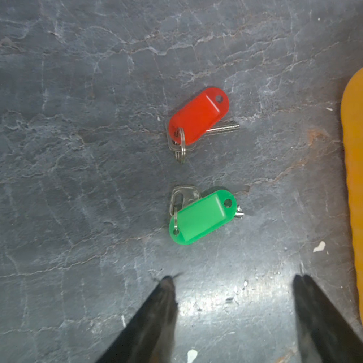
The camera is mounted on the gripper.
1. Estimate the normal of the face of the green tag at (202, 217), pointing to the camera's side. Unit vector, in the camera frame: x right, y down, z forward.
[0.05, 0.01, -1.00]
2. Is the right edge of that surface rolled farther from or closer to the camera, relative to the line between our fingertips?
farther
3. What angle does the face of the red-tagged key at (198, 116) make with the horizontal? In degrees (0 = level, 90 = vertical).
3°
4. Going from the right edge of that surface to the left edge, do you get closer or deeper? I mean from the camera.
closer
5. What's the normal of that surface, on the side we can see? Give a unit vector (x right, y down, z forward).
[0.08, 0.02, -1.00]
